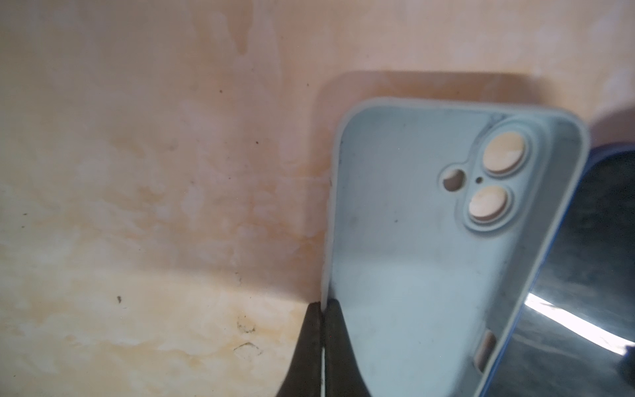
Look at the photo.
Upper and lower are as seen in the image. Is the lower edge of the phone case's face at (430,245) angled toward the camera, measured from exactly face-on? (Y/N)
N
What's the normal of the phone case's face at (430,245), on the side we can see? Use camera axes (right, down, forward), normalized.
(-0.04, 0.37, -0.93)
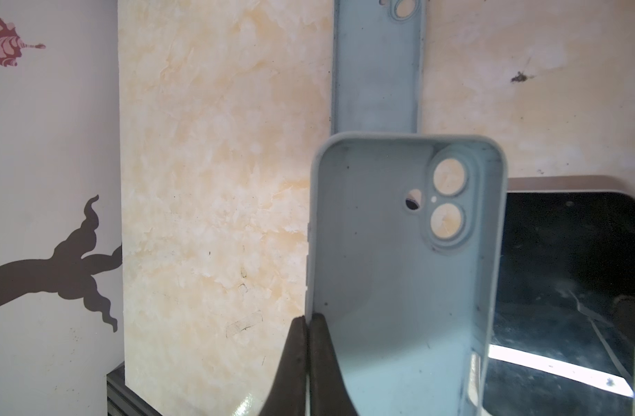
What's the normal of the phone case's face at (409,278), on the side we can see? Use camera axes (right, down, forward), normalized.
(0.08, 0.16, -0.98)
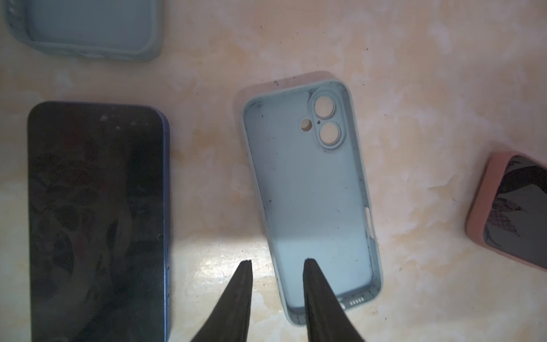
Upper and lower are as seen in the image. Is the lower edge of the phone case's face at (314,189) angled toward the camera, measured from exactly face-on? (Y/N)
N
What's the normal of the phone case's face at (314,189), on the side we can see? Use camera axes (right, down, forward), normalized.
(0.12, 0.10, -0.99)
